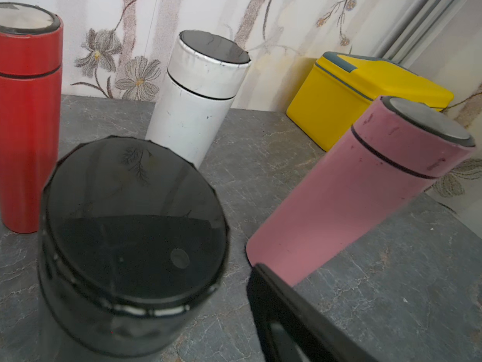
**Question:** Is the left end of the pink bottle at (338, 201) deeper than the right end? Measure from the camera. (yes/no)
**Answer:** yes

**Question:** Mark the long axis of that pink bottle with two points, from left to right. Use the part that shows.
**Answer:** (263, 276) and (432, 108)

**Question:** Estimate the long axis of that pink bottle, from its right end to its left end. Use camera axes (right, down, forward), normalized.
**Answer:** x=-0.43, y=0.68, z=0.59

